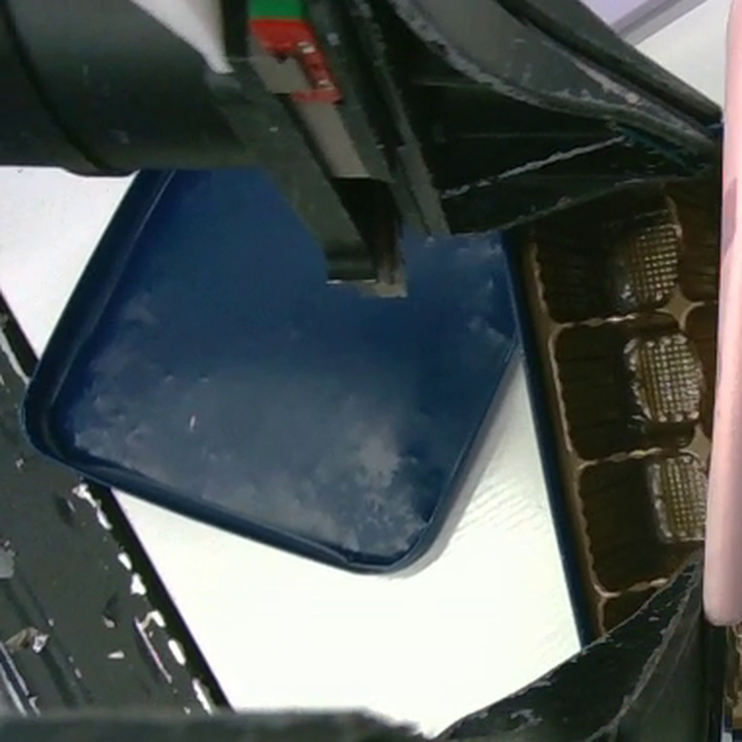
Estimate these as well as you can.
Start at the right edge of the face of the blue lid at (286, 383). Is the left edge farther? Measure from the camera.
Yes.
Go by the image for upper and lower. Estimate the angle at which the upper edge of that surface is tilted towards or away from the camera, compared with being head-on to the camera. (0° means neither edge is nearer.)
Away by 16°.
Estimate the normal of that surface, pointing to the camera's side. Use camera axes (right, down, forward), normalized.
(-0.46, -0.25, -0.85)
